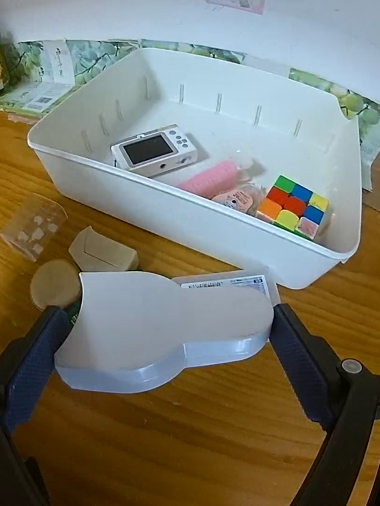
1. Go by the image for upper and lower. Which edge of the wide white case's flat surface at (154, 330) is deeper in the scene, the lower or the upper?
upper
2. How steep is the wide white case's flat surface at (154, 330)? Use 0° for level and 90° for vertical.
19°
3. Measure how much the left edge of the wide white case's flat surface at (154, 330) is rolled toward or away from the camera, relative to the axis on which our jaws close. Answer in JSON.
{"direction": "away", "degrees": 2}
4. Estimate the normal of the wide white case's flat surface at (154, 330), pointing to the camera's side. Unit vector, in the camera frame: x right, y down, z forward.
[0.01, -0.73, -0.68]
